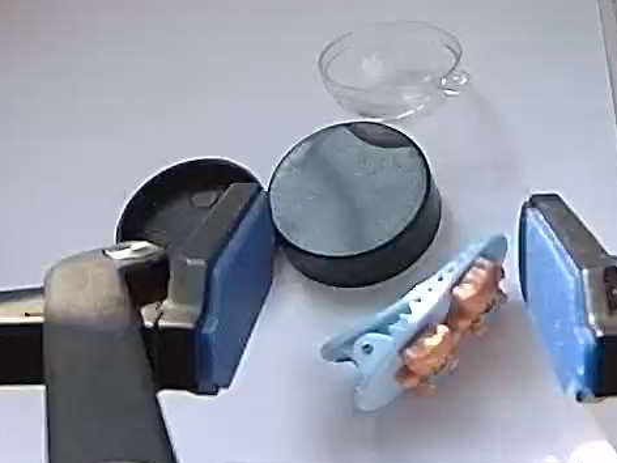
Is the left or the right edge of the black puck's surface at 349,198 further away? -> left
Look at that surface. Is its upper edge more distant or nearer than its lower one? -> more distant
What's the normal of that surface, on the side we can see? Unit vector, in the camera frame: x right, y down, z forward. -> x=-0.28, y=-0.49, z=-0.83
